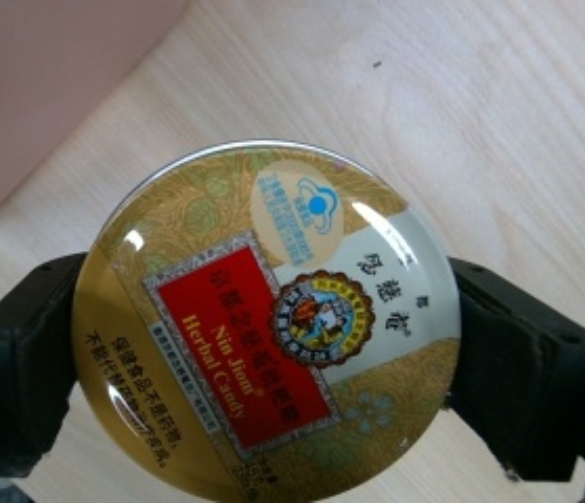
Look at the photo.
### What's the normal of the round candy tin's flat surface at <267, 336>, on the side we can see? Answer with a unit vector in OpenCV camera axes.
(0.13, 0.19, -0.97)

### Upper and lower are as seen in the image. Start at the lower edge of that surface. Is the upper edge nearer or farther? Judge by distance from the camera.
nearer

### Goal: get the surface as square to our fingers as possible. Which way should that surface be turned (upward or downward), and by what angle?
turn it down by 7 degrees

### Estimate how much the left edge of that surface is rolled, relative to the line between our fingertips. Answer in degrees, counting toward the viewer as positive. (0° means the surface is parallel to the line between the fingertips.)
-3

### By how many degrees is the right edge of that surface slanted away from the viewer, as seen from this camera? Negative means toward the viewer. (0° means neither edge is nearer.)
4

